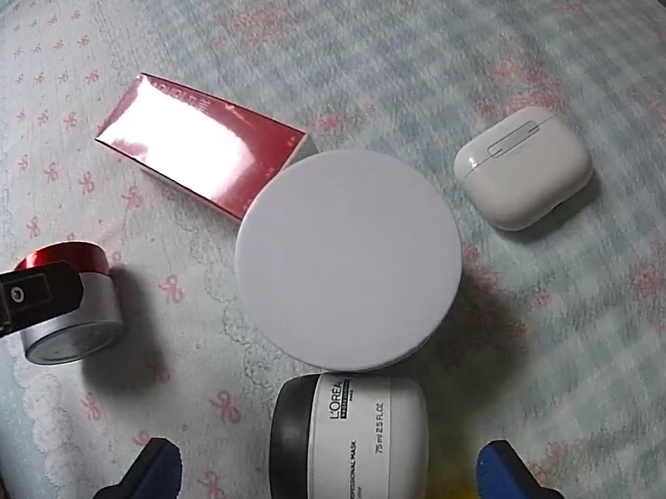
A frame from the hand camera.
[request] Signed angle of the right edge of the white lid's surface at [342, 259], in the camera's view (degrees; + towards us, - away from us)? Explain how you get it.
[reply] Normal (right, down, forward): [-0.16, -0.26, -0.95]
Result: 8
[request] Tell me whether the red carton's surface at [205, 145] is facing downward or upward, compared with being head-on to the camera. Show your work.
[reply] Normal (right, down, forward): [-0.19, -0.24, -0.95]
Result: up
